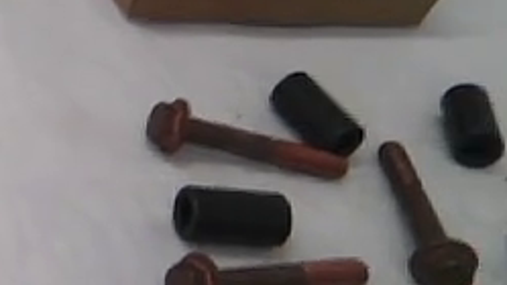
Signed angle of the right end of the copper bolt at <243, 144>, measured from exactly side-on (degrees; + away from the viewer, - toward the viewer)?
27
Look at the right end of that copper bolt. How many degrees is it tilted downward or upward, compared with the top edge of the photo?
Down by 14°.
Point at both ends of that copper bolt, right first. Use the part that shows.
<347, 169> and <147, 120>
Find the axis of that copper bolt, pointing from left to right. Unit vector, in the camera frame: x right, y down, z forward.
[0.86, 0.22, 0.46]
